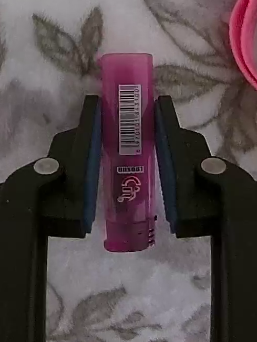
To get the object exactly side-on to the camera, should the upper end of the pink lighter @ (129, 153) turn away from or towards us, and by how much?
turn it 18° away from us

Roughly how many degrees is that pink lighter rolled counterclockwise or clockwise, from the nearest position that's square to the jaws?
3° CCW

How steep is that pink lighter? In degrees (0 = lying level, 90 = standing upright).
4°

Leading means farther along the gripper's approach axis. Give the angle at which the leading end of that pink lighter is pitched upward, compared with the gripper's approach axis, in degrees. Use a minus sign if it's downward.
68

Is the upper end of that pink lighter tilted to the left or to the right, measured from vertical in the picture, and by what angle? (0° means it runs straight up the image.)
2° left

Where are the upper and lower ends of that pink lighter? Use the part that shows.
(125, 53) and (133, 251)

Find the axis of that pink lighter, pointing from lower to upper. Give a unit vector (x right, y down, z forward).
(-0.04, -0.94, -0.34)

